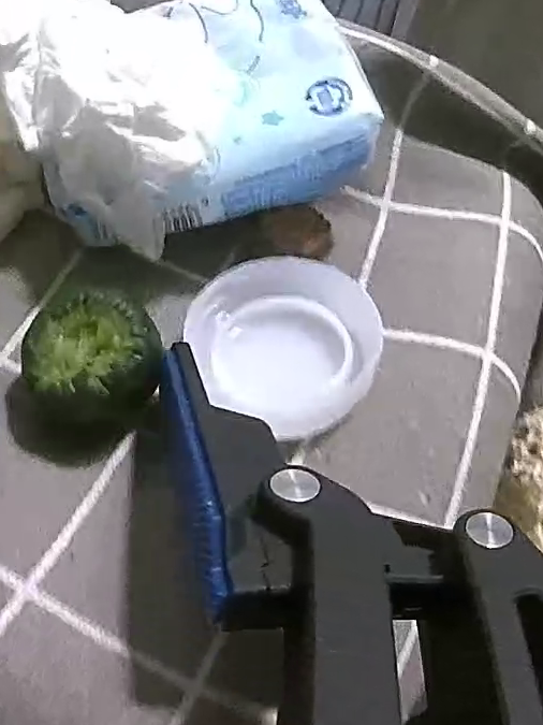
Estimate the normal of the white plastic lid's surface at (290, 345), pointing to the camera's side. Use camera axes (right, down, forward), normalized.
[0.09, -0.50, -0.86]
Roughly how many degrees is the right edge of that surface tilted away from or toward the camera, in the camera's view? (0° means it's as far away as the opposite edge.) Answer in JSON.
{"direction": "away", "degrees": 7}
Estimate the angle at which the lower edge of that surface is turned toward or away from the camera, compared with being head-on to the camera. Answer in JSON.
{"direction": "toward", "degrees": 32}
